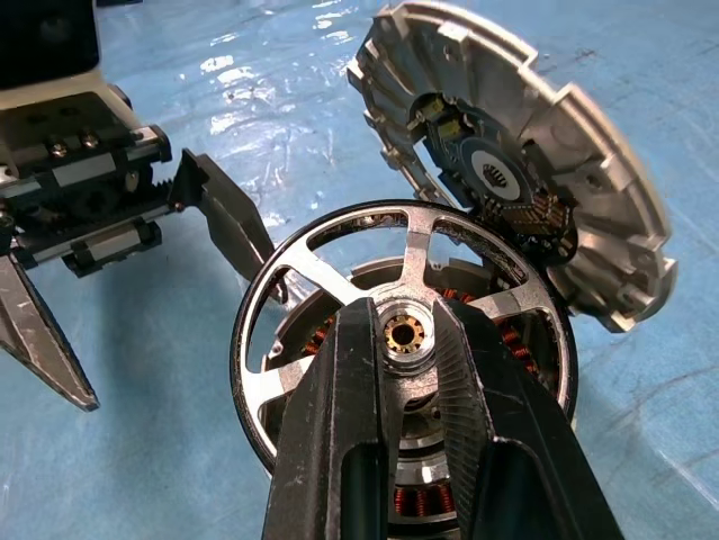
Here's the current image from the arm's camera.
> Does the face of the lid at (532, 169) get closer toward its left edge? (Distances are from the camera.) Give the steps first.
Normal (right, down, forward): (-0.79, 0.60, -0.16)
Result: no
